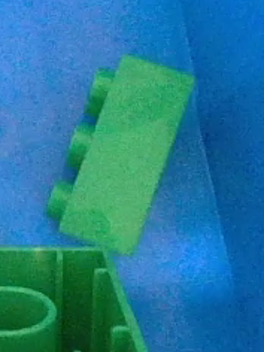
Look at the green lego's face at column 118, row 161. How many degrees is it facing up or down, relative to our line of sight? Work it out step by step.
Normal (right, down, forward): x=0.08, y=-0.18, z=-0.98
Result: 12 degrees up
